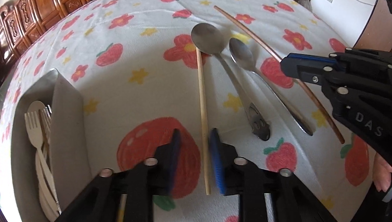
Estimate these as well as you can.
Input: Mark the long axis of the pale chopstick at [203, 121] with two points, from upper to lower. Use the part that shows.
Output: [198, 47] and [207, 195]
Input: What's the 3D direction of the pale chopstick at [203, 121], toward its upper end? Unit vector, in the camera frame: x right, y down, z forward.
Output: [-0.04, -0.91, 0.41]
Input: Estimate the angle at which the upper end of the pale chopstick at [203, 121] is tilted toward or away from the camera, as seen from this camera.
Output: Away from the camera by 26 degrees
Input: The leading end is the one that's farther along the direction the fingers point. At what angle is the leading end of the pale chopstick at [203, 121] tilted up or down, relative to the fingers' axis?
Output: Up by 45 degrees
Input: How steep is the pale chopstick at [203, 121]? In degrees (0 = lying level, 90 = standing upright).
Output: 1 degree
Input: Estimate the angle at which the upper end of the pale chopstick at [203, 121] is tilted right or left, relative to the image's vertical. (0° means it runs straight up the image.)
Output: Left by 3 degrees
